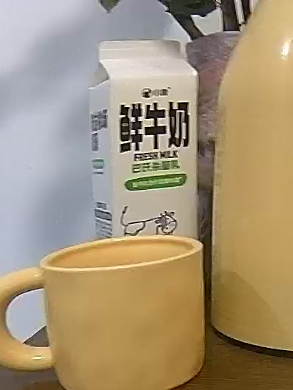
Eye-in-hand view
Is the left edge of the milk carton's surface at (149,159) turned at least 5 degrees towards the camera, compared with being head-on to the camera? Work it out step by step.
Normal (right, down, forward): (0.29, 0.05, -0.95)
Result: yes

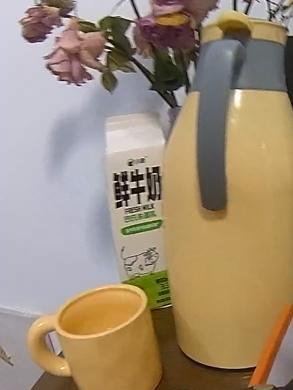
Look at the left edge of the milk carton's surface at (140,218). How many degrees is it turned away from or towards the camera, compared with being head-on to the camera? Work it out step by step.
Normal (right, down, forward): (0.09, 0.17, -0.98)
Result: 5 degrees towards

